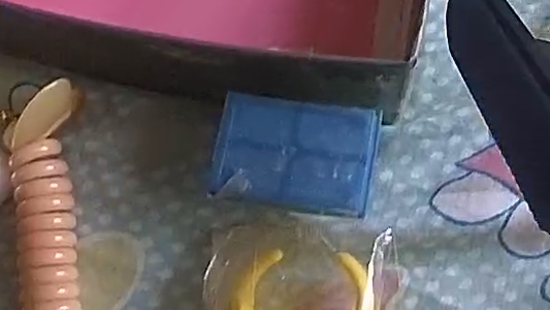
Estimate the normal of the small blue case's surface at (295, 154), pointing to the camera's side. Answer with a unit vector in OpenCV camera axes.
[-0.10, -0.11, -0.99]
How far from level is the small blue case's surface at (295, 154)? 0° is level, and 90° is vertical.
16 deg
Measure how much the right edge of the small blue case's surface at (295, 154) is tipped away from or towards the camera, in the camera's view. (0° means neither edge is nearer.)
4 deg towards
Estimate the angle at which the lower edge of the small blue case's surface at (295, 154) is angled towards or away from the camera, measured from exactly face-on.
6 deg towards
